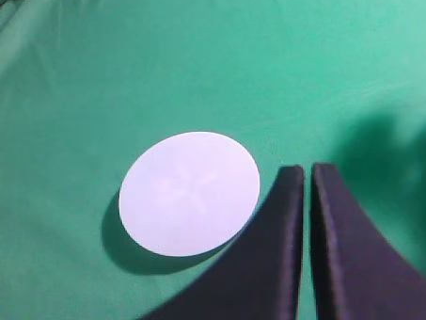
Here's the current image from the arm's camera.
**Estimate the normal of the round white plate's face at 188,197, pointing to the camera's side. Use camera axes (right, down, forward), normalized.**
x=-0.17, y=-0.54, z=-0.82

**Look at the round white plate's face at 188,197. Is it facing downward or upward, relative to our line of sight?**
Up.

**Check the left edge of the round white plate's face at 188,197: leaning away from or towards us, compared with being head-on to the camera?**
Away.

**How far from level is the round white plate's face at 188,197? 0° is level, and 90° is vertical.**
6°.

